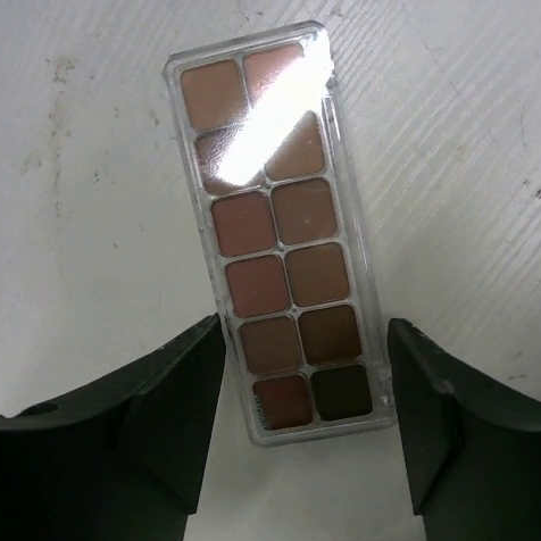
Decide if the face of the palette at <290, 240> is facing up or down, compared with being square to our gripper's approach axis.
Up.

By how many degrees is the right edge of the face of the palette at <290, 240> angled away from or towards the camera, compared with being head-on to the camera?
Towards by 9°.

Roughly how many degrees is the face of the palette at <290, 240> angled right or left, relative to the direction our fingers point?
Left by 4°.

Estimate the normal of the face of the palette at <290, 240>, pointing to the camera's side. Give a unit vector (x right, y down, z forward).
(-0.19, 0.13, -0.97)

